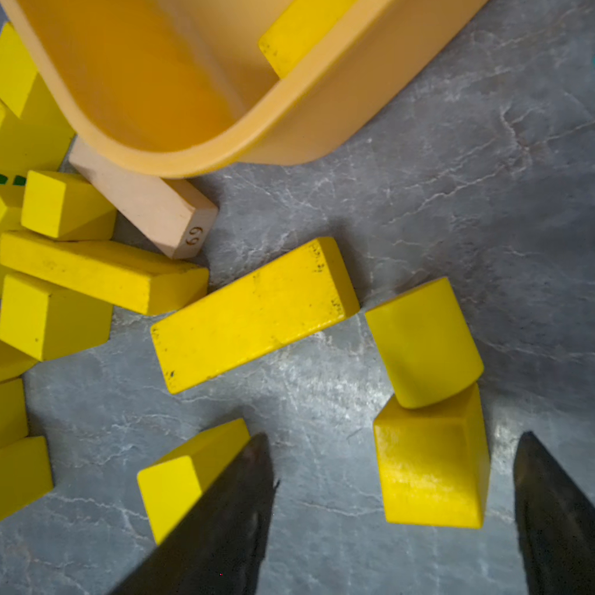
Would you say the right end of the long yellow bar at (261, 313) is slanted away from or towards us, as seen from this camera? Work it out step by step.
Ends: right (348, 269); left (158, 364)
Axis, left to right (right, down, forward): x=0.77, y=-0.35, z=-0.53
Result: towards us
